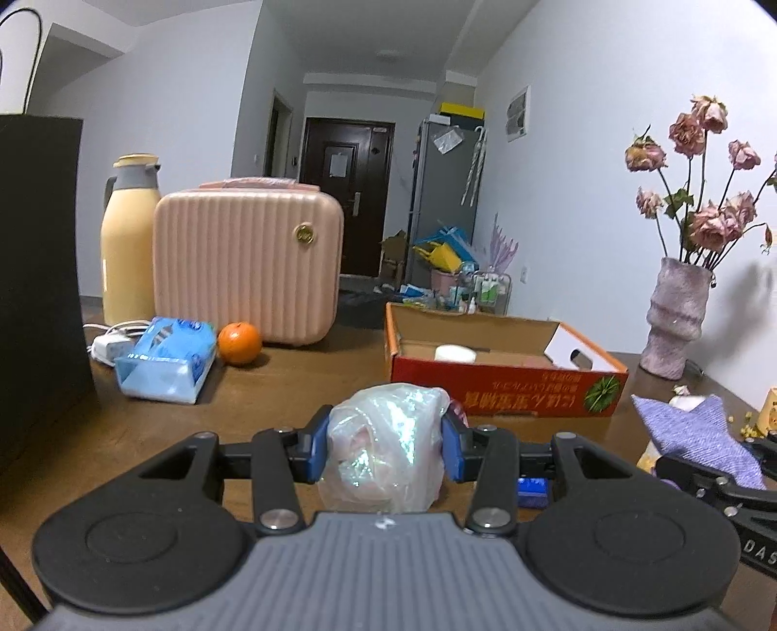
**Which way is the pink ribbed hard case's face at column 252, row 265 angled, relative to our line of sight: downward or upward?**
Downward

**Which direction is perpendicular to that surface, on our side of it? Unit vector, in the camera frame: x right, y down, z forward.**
(0.08, 0.29, -0.95)

